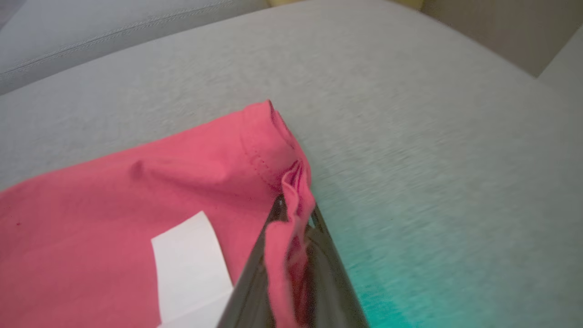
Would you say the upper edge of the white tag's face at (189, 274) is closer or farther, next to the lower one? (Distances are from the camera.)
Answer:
Farther
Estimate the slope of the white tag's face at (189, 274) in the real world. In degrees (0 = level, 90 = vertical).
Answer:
7°
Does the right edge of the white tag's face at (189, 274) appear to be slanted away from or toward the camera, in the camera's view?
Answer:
Toward
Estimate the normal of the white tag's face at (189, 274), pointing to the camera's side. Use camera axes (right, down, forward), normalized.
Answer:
[-0.14, -0.56, -0.82]
